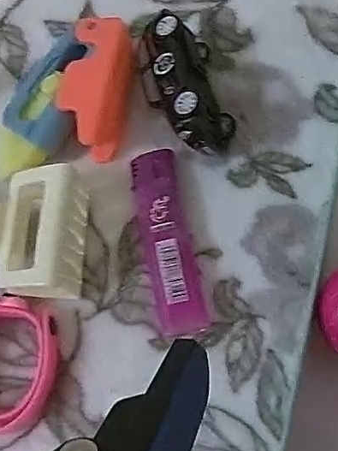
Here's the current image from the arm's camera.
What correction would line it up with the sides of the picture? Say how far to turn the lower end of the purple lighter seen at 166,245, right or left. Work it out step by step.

Ends: lower 187,338; upper 148,151
Result: turn it left by 12°

